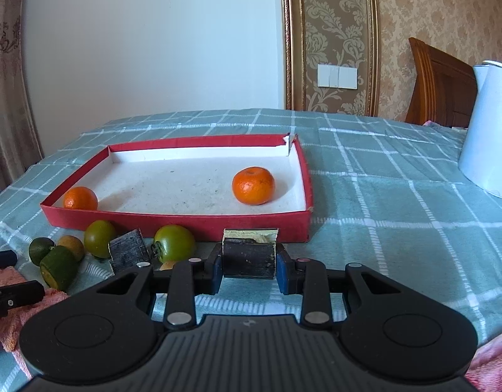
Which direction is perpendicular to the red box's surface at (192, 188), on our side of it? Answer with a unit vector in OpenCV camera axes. (-0.03, -0.82, -0.57)
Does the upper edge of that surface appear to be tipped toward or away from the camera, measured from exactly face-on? away from the camera
